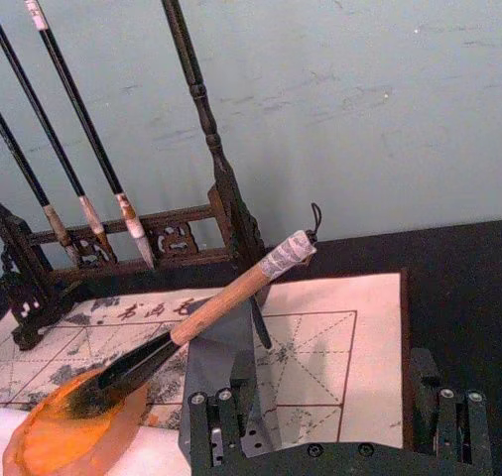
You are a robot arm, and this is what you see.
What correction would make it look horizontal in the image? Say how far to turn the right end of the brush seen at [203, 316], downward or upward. turn it downward by 37°
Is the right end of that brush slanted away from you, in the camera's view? no
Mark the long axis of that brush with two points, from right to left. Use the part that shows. [313, 234] and [64, 421]
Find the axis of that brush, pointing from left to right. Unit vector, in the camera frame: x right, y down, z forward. (0.74, -0.59, -0.33)
